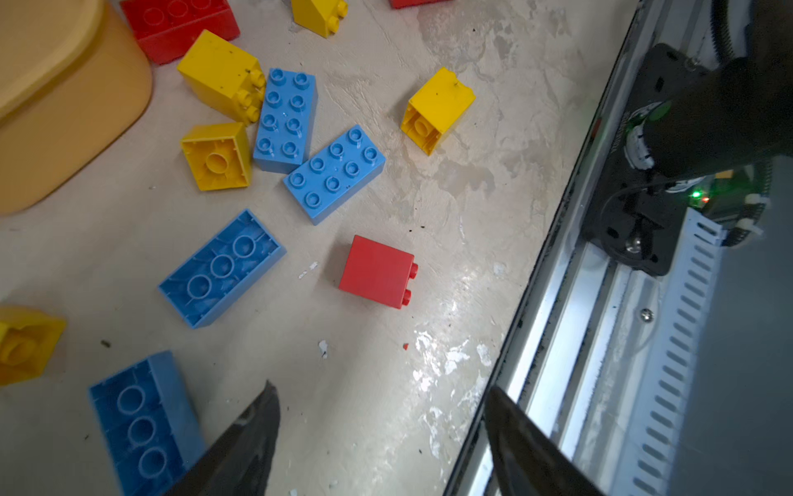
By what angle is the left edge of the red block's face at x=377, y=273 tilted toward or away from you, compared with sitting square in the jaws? toward by 5°
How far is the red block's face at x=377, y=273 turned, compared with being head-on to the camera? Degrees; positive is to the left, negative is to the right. -5
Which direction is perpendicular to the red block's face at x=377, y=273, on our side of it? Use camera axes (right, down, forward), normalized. [0.15, -0.16, -0.98]
